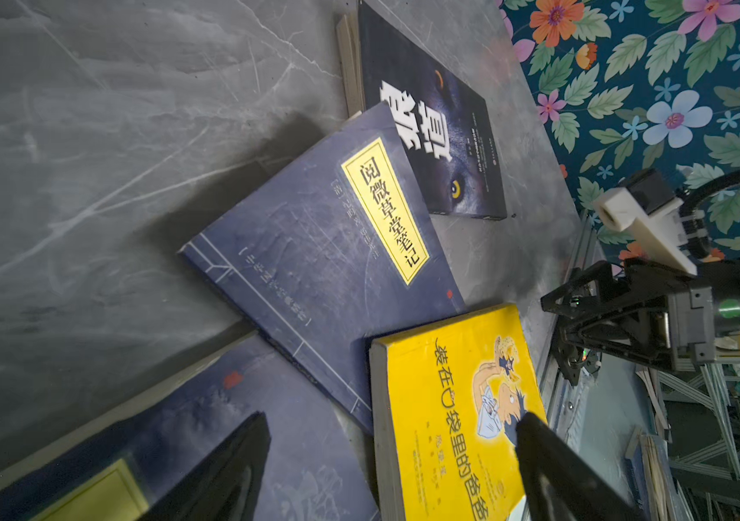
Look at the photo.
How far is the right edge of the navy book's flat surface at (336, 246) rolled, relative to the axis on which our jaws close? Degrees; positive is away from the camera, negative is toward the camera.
45

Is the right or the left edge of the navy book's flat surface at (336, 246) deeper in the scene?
right

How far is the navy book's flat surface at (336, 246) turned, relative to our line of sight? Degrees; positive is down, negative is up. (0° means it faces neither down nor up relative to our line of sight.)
-4

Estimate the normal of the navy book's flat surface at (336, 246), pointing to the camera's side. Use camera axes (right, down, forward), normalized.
x=0.64, y=-0.02, z=-0.77

